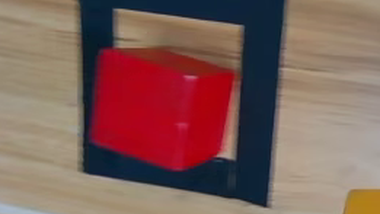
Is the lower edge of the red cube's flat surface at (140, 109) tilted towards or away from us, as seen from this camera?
away

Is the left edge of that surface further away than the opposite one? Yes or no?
yes

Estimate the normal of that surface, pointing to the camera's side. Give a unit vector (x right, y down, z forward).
x=-0.50, y=0.16, z=-0.85

